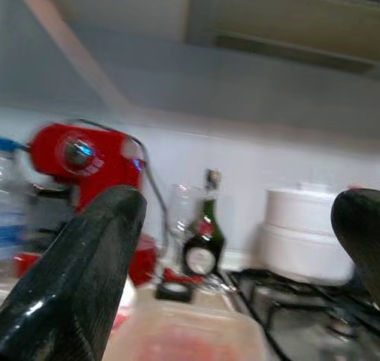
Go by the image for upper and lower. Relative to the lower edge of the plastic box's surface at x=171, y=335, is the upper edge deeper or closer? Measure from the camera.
deeper
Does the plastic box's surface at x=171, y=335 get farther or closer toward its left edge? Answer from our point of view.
closer
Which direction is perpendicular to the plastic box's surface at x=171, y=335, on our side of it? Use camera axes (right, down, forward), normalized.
[0.19, -0.98, -0.07]
